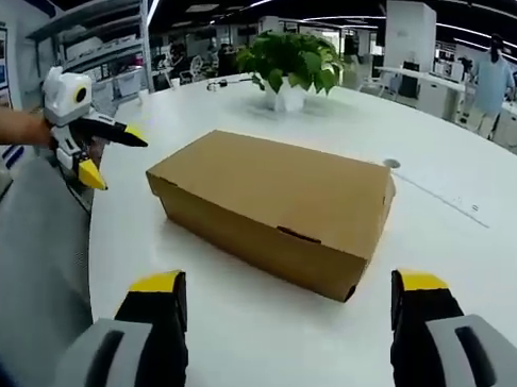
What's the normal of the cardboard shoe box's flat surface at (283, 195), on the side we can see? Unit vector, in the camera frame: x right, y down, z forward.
(-0.10, -0.79, -0.61)
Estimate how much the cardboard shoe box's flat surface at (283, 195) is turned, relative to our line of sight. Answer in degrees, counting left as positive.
3
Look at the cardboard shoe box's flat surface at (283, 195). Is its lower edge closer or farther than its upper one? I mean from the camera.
Closer
